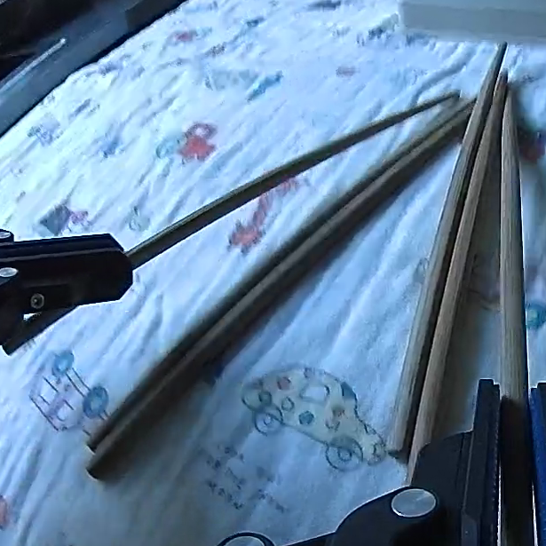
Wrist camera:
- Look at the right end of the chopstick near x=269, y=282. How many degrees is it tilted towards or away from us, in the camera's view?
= 20 degrees away from us
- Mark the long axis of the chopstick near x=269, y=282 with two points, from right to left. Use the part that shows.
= x=472, y=109 and x=87, y=469
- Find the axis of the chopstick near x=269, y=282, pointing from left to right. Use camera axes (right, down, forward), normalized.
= x=0.72, y=-0.64, z=0.28
